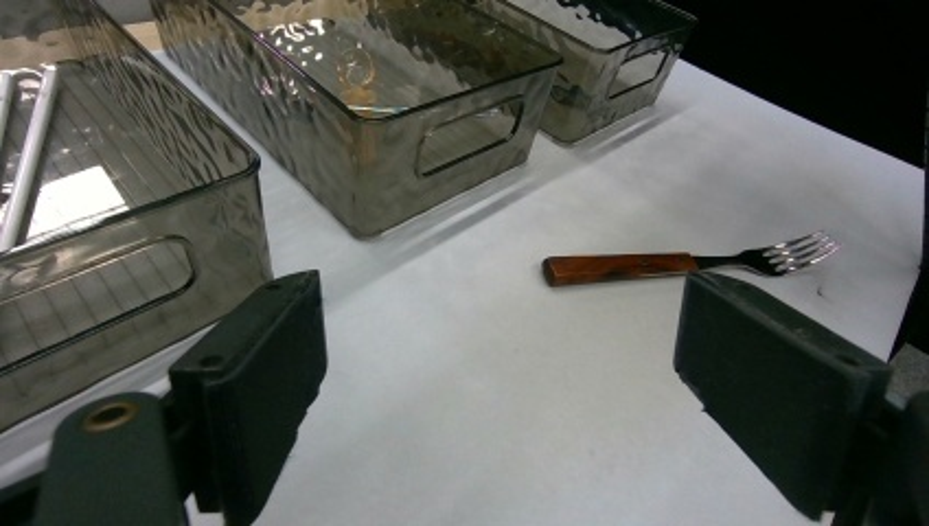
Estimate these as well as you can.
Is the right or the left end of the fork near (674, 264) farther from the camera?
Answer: right
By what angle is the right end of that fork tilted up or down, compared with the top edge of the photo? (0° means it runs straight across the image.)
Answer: up by 3 degrees
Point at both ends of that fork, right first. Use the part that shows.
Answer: (839, 255) and (542, 271)
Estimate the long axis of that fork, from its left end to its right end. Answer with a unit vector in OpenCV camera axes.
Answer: x=0.95, y=-0.04, z=0.32
